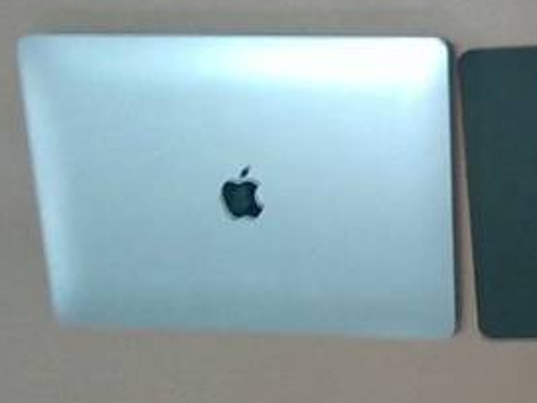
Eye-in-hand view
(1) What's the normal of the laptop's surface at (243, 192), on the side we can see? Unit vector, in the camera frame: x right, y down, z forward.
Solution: x=-0.46, y=0.22, z=-0.86
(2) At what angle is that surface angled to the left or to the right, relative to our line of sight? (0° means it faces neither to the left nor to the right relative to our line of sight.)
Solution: To the left by 29°.
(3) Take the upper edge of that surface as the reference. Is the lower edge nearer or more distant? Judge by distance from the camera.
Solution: More distant.
